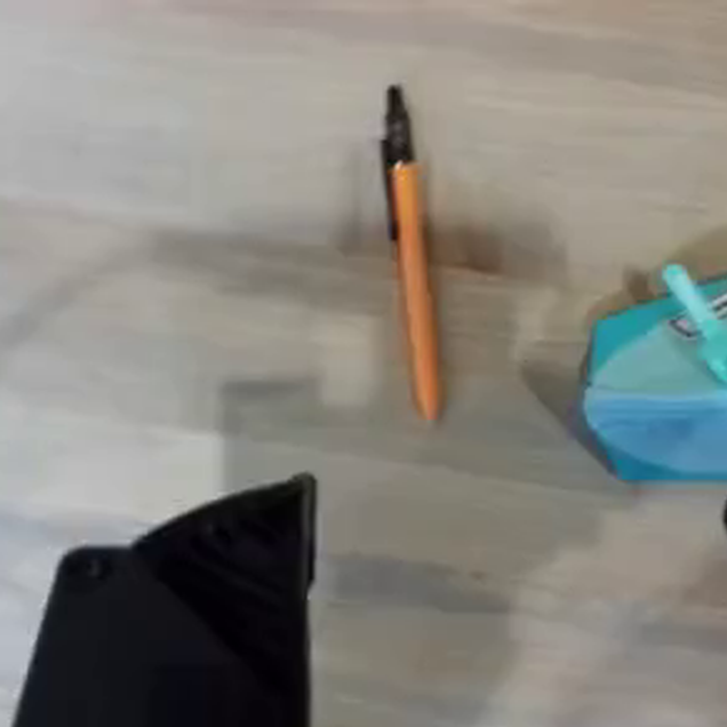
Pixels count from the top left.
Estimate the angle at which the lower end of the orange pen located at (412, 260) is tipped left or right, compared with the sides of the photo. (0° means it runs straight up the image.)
right by 7 deg
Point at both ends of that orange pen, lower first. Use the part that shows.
(433, 421) and (390, 87)
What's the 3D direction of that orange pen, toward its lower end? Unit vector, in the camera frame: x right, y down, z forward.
[0.14, 0.99, 0.07]
